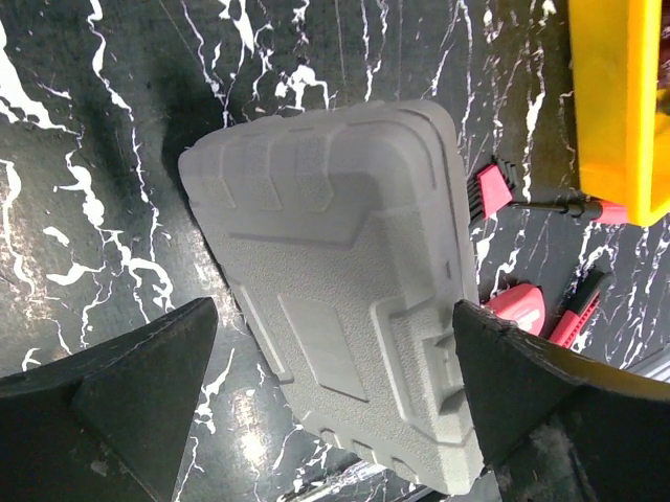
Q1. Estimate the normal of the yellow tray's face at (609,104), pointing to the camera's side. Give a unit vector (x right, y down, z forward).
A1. (-0.89, 0.45, -0.06)

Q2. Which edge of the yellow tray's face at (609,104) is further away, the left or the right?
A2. left

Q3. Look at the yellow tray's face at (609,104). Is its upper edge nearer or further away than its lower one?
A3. nearer

